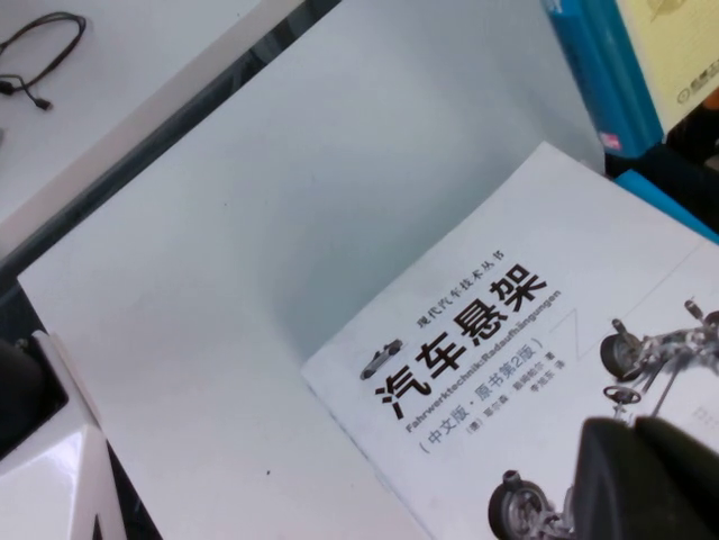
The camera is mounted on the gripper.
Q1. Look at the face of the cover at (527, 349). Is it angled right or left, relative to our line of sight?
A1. left

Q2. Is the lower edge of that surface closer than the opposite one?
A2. yep

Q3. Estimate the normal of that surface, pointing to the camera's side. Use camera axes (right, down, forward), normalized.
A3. (-0.33, -0.53, -0.78)

